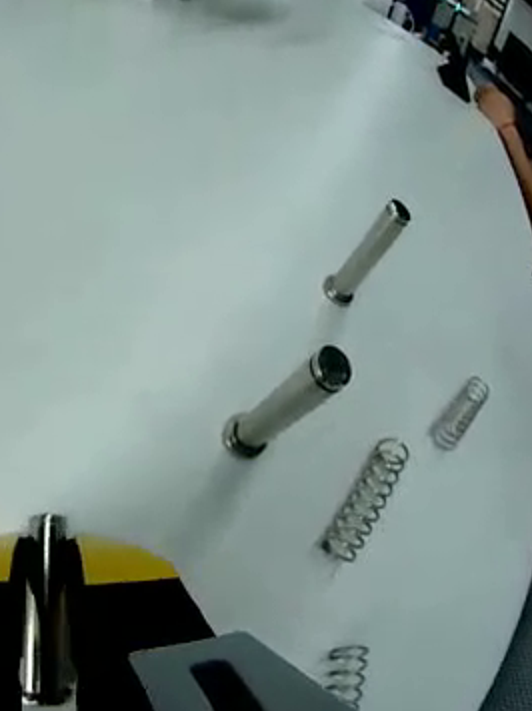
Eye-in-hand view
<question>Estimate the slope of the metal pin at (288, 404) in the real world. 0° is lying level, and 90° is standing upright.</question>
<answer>90 deg.</answer>
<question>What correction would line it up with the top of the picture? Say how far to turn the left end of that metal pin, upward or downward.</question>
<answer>Turn it up by 39 deg.</answer>
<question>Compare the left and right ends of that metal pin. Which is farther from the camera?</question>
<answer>Left.</answer>
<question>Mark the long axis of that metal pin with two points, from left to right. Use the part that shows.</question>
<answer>(227, 449) and (345, 355)</answer>
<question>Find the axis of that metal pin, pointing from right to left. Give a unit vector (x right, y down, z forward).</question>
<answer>[-0.43, 0.46, 0.78]</answer>
